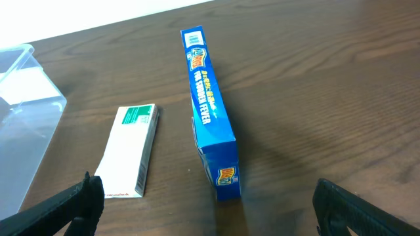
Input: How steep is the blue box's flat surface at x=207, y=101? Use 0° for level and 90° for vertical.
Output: 2 deg
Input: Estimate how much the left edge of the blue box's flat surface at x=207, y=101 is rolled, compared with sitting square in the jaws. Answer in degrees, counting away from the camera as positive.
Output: 8
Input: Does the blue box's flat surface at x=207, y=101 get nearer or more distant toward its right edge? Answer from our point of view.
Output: nearer
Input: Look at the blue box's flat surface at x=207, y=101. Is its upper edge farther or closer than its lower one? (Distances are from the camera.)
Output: farther
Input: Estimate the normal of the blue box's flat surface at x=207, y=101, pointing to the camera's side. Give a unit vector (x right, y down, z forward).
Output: x=-0.13, y=-0.62, z=-0.77
